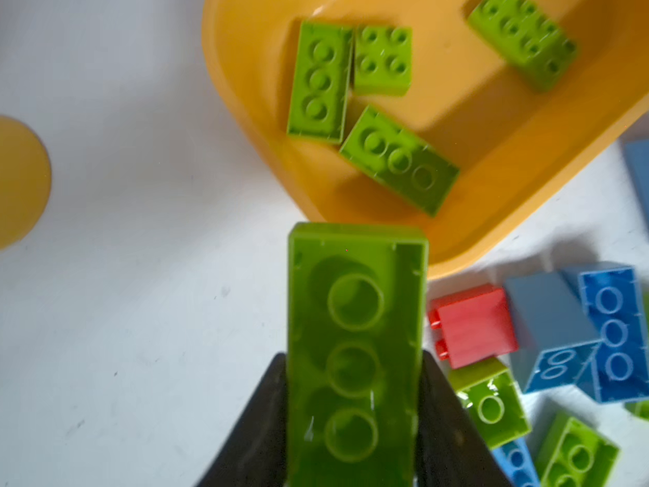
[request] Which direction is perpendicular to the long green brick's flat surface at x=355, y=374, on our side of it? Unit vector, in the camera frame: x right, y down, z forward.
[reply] (-0.08, 0.16, -0.98)
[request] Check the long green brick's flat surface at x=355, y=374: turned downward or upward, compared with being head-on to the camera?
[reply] Down.
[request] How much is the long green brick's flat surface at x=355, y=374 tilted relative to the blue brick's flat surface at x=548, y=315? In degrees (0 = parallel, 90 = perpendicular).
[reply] 51°.
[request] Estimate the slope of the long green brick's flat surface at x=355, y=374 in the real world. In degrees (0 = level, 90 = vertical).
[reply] 4°.
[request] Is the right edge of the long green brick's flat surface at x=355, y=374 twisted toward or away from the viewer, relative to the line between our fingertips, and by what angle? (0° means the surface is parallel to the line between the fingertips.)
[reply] 1° toward.
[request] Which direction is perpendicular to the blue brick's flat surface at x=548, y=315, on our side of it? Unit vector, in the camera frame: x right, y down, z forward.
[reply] (-0.14, -0.67, -0.73)
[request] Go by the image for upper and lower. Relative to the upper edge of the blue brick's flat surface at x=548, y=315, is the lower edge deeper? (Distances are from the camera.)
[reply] Nope.
